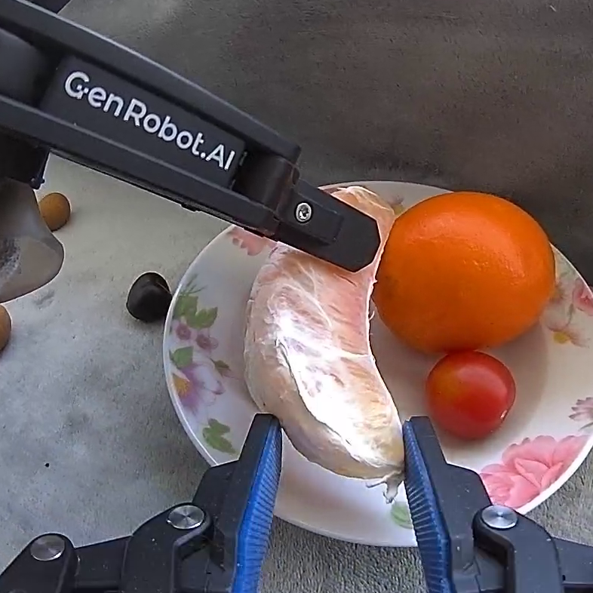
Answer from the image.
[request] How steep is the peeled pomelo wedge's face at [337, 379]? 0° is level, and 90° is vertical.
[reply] 32 degrees.
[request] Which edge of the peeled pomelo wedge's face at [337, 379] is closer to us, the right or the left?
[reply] Left.
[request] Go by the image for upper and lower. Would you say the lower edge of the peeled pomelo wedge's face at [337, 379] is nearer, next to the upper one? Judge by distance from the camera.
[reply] Yes.
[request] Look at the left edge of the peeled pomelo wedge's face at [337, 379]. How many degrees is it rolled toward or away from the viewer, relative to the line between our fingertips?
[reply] Toward by 31 degrees.
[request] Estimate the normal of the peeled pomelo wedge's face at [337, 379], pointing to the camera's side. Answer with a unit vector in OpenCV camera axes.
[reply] x=0.46, y=-0.61, z=-0.64
